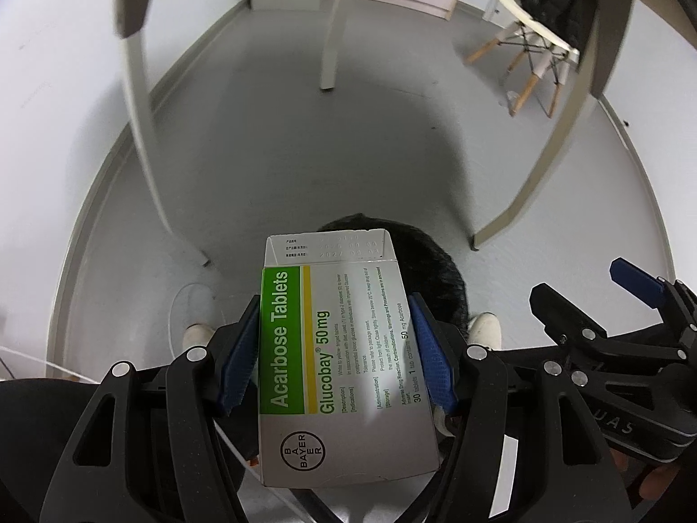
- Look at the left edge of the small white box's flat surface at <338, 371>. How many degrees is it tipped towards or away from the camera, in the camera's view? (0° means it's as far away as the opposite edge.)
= 1° towards.
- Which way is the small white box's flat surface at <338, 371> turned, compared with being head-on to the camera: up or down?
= Up.
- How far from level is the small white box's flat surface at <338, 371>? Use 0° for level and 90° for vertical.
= 20°.
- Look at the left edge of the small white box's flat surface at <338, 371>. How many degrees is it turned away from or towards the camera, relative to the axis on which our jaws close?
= 0°.
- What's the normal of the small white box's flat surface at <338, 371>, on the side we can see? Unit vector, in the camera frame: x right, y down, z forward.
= (0.05, -0.60, -0.80)
